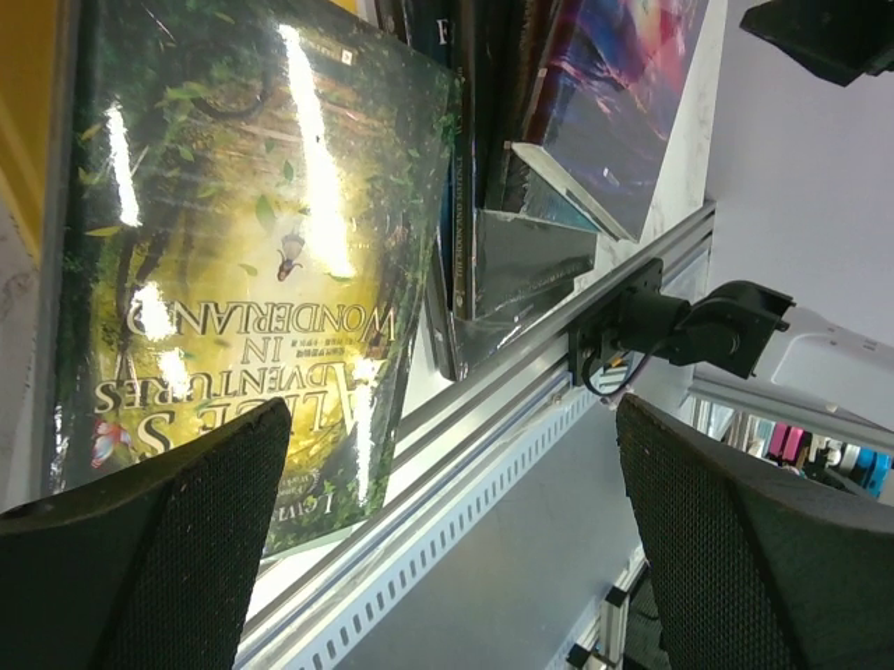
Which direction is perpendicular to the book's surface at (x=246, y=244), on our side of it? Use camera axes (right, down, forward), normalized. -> (0.76, 0.26, -0.60)
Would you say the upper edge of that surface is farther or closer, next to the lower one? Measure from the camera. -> closer
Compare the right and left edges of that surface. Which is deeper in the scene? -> right
